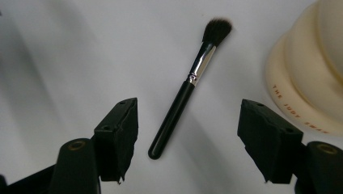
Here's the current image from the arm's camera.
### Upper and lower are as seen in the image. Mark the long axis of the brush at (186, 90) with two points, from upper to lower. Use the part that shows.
(223, 18) and (151, 158)

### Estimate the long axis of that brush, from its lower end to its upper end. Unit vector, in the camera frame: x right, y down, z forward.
x=0.46, y=-0.86, z=0.24

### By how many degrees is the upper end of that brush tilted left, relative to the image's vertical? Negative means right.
-27

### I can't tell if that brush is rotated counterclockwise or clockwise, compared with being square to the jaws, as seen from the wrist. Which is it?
clockwise

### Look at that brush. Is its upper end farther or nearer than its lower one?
farther

